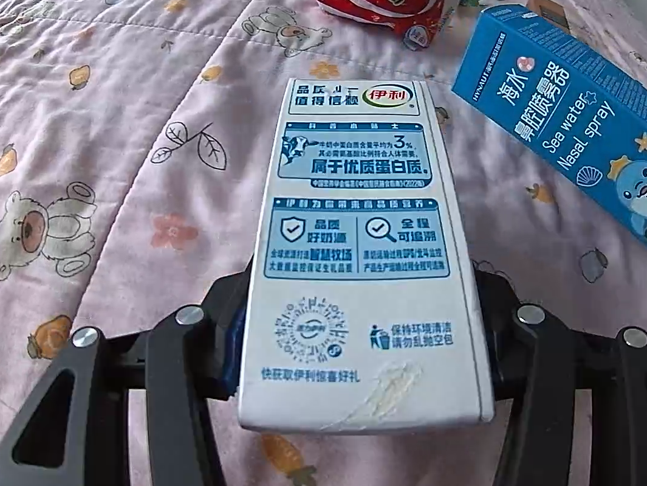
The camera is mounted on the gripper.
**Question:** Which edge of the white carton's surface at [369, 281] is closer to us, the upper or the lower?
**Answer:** Lower.

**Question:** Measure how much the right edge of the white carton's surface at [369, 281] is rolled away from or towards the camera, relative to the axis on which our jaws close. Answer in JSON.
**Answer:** {"direction": "away", "degrees": 2}

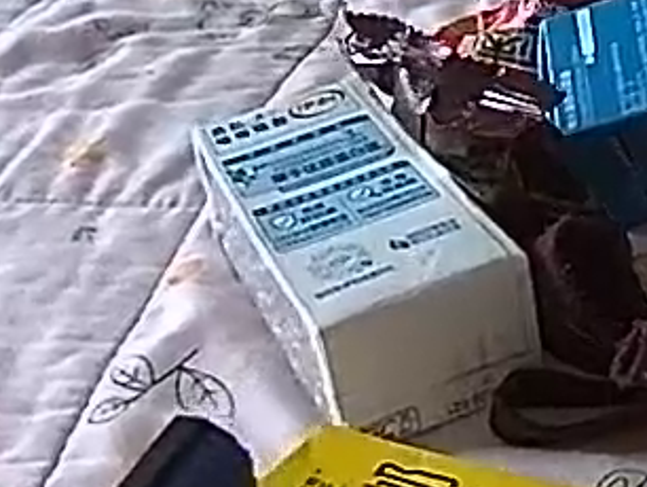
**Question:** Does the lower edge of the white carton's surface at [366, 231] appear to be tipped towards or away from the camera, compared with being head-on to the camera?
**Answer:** Towards.

